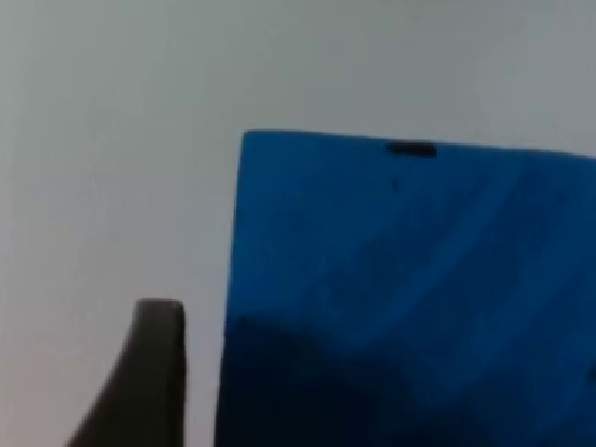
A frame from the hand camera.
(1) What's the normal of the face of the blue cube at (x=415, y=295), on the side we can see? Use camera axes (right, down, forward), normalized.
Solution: x=-0.06, y=-0.20, z=-0.98
